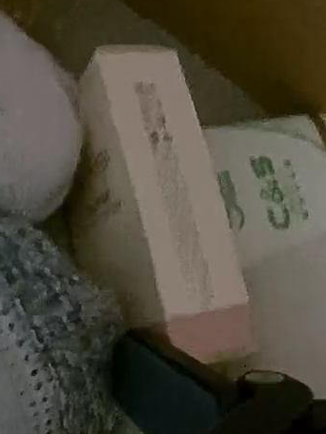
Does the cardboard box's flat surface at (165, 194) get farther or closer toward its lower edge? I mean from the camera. Closer
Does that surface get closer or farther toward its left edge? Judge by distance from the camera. Closer
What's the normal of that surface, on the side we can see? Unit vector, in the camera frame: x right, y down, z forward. (0.40, -0.34, -0.85)
